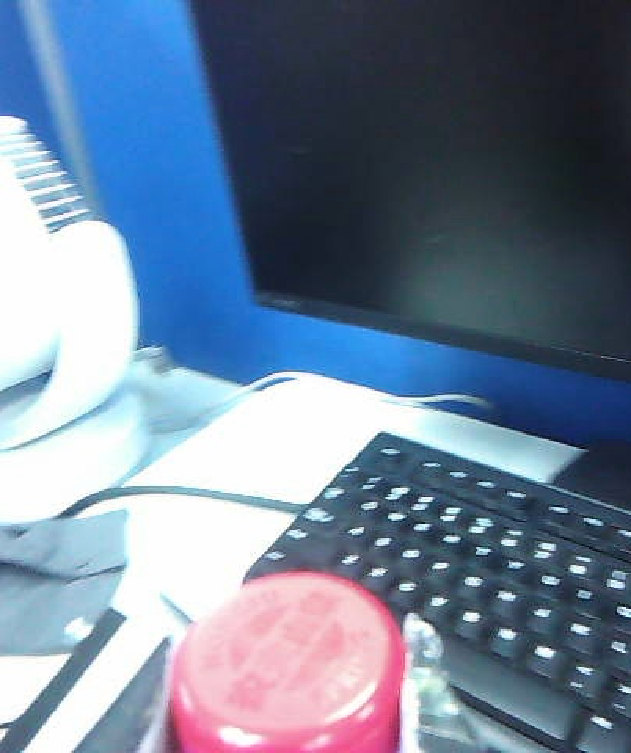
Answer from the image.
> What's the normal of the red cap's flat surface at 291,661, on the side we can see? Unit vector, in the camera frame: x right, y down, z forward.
x=-0.03, y=-0.80, z=-0.60
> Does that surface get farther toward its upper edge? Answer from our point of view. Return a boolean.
True
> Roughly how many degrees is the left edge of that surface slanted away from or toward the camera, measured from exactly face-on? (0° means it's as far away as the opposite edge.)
Away by 4°
